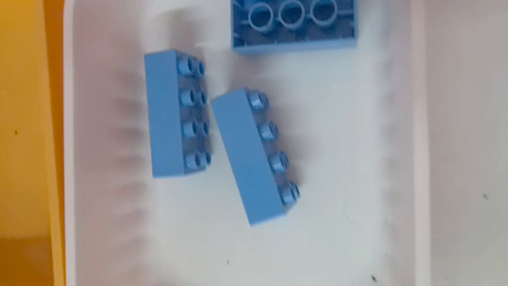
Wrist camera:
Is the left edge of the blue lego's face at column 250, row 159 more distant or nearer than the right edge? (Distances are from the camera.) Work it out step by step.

Normal (right, down, forward): [-0.26, 0.03, -0.97]
Result: More distant.

